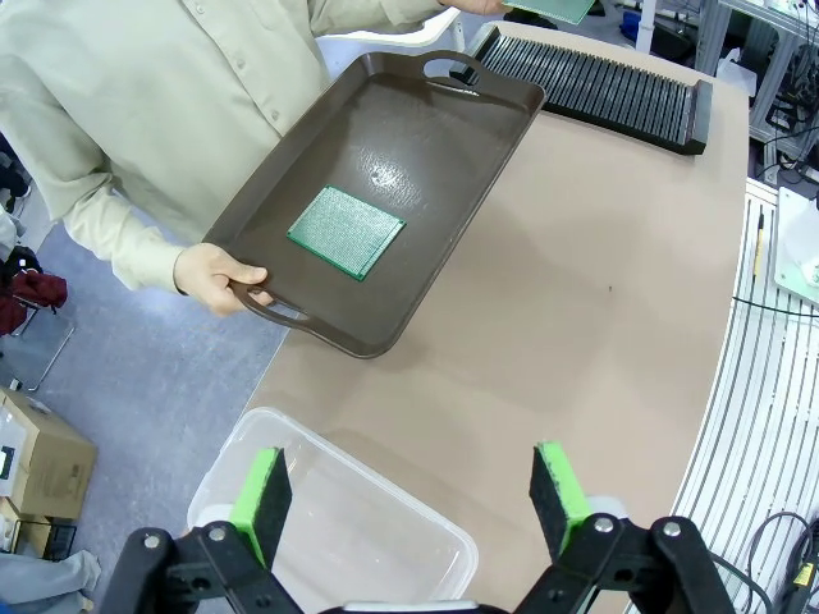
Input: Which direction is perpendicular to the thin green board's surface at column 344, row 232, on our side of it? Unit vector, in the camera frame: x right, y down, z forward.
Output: [-0.25, -0.40, -0.88]
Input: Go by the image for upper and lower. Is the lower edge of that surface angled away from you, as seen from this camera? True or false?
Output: False.
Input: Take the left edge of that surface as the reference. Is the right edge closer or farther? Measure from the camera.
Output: Closer.
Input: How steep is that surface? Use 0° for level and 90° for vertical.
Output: 4°.
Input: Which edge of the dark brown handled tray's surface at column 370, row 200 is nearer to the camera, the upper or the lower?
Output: Lower.
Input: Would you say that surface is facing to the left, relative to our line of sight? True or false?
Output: True.
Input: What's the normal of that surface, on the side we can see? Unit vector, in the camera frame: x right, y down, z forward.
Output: [-0.26, -0.38, -0.89]
